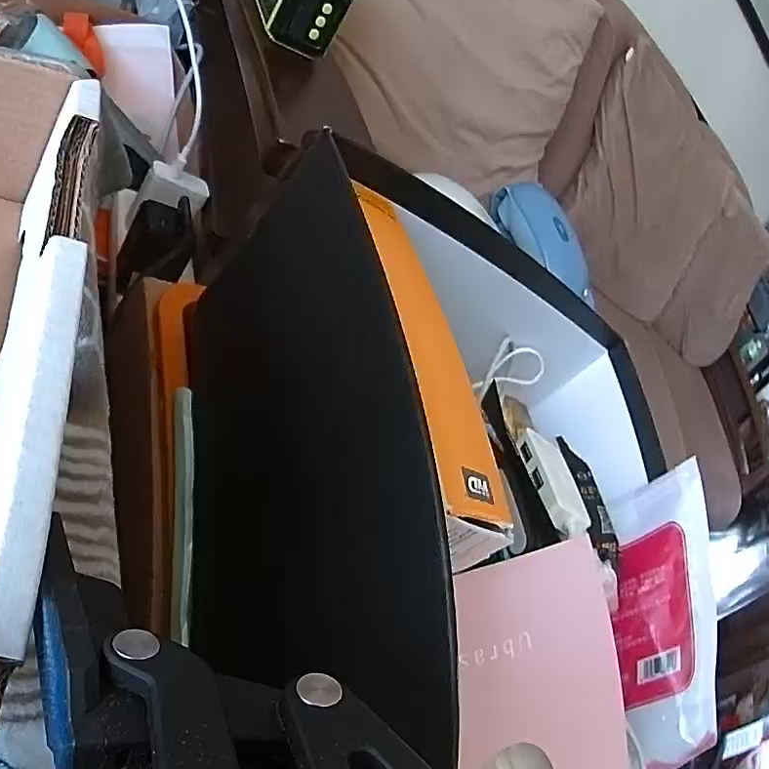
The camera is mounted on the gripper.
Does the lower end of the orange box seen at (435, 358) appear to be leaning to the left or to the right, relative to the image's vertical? to the right
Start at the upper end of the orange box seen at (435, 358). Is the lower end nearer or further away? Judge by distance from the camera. nearer
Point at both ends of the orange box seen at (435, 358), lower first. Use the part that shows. (483, 545) and (361, 180)
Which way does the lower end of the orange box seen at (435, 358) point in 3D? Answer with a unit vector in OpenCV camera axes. [0.22, 0.78, -0.58]
